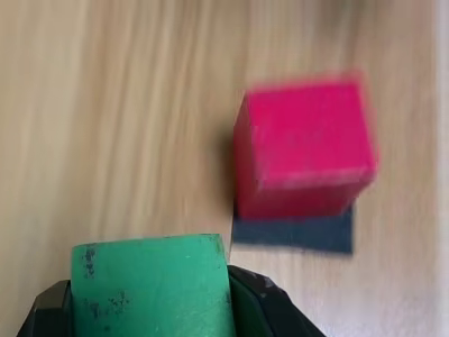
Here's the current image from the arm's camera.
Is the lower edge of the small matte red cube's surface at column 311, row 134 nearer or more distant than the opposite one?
Nearer.

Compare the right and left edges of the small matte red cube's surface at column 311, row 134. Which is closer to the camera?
The left edge.

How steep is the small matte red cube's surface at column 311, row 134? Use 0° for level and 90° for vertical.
3°.

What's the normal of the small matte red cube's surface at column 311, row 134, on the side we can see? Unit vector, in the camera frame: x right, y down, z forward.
[0.09, -0.43, -0.90]

